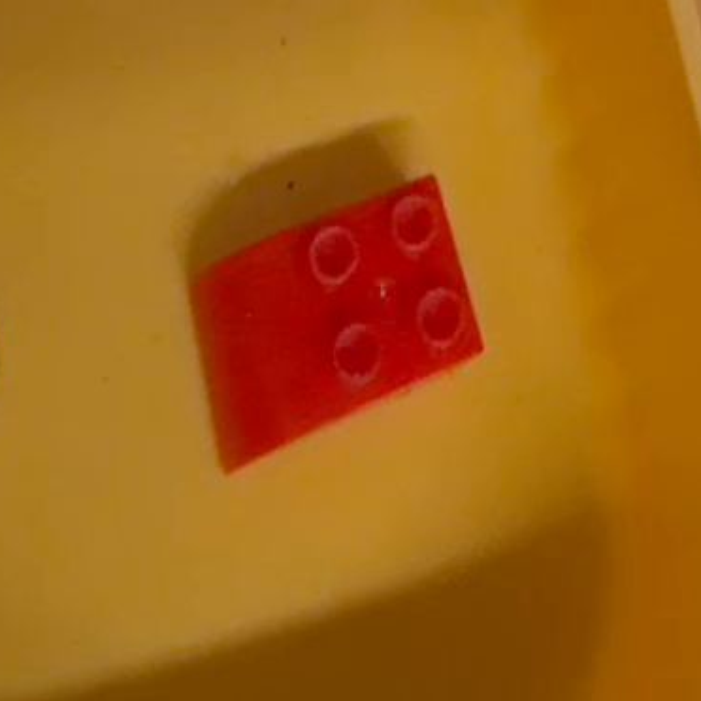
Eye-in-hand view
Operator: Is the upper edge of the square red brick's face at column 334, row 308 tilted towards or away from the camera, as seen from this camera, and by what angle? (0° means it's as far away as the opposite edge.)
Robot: Away from the camera by 1 deg
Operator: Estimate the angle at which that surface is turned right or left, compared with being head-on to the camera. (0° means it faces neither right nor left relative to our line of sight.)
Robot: Right by 1 deg
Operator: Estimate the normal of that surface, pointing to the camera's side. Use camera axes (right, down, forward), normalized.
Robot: x=0.03, y=0.00, z=-1.00
